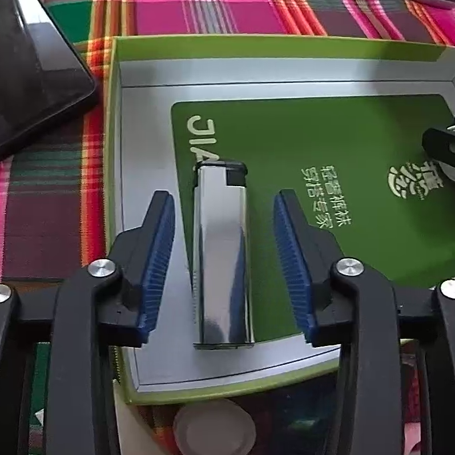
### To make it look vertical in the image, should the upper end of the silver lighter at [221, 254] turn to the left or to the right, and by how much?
turn it 3° right

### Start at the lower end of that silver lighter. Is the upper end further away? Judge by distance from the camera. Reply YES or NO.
YES

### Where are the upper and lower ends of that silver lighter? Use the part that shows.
[216, 160] and [227, 348]

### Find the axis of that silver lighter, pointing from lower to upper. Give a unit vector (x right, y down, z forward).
x=-0.06, y=-0.95, z=0.29

